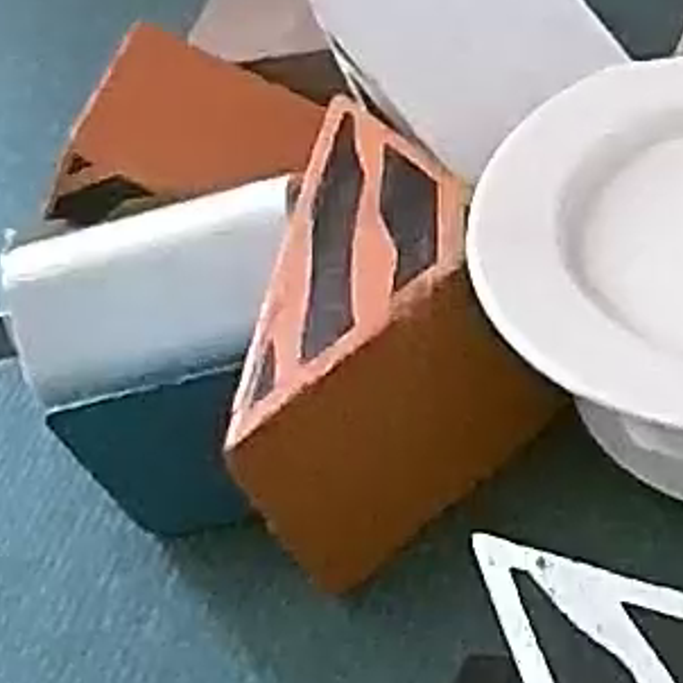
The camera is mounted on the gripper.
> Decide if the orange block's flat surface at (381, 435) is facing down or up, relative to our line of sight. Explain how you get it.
Normal (right, down, forward): [0.44, 0.46, -0.77]
Result: down
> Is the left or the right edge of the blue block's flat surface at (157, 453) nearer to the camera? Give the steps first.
Normal (right, down, forward): [-0.12, 0.70, -0.71]
Result: right
